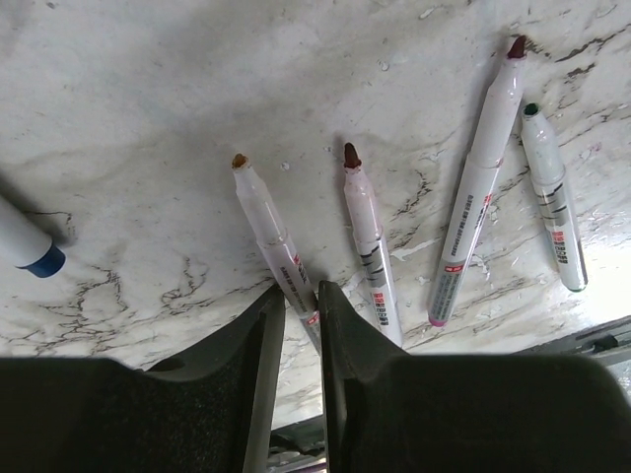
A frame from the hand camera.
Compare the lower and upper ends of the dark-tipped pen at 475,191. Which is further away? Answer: Lower.
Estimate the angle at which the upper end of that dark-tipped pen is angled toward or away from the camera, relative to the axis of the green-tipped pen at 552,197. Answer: Away by 10 degrees.
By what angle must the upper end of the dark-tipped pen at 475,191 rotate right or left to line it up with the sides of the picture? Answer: Turn it left by 17 degrees.
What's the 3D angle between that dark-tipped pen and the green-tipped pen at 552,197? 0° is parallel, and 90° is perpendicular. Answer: 30 degrees.
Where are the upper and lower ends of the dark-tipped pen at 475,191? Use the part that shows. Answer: 522,36 and 434,325
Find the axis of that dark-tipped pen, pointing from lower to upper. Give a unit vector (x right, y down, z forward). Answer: x=-0.09, y=-0.65, z=-0.75
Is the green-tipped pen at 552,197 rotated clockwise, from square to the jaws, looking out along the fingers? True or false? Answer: False.
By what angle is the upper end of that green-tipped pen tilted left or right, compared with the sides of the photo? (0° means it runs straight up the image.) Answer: Left by 14 degrees.
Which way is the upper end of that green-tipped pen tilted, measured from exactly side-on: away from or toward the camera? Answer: Toward.
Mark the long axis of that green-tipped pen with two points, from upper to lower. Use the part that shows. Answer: 528,103 and 576,291
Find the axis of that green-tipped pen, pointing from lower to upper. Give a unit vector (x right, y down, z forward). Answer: x=-0.57, y=-0.46, z=-0.68
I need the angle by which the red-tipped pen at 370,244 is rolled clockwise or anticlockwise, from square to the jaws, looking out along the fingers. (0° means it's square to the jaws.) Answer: Anticlockwise by 14 degrees.
